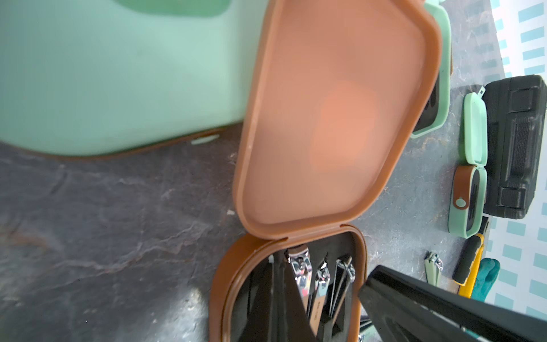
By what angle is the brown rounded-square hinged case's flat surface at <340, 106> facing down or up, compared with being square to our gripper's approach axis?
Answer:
2 degrees up
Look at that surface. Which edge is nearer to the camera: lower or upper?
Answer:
Upper
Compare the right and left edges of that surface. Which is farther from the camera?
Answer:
Right
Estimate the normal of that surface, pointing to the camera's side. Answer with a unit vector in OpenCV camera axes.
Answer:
(0.43, 0.40, -0.81)
